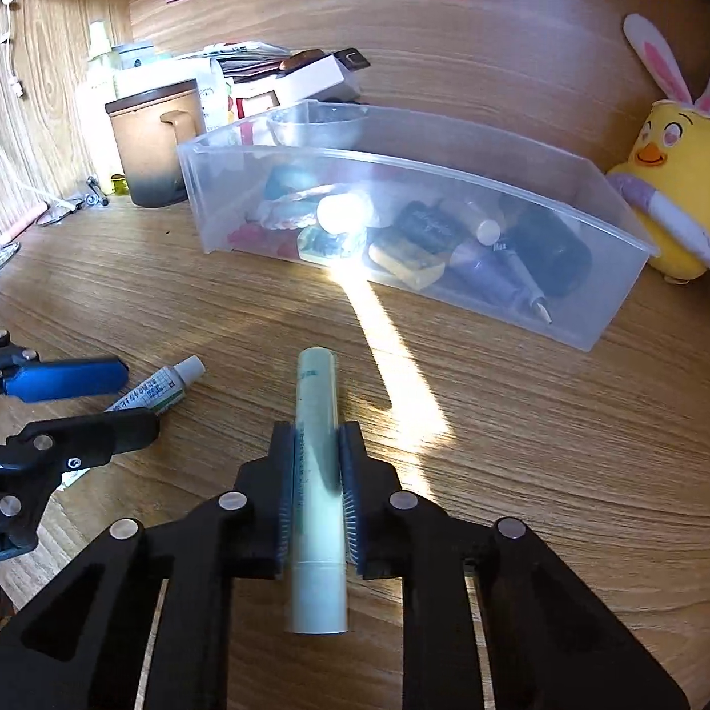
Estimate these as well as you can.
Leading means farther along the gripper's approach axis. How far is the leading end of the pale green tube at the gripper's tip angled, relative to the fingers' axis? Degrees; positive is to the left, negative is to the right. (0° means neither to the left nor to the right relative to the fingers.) 1
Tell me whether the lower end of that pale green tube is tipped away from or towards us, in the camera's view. towards us
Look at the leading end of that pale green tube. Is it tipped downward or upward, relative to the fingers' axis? upward
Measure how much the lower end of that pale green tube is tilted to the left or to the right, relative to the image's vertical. 1° to the right
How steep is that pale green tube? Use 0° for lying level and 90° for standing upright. 3°
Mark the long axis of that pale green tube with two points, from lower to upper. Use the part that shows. <320, 634> and <314, 347>
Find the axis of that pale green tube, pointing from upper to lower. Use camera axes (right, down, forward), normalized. (0.10, 0.71, -0.70)
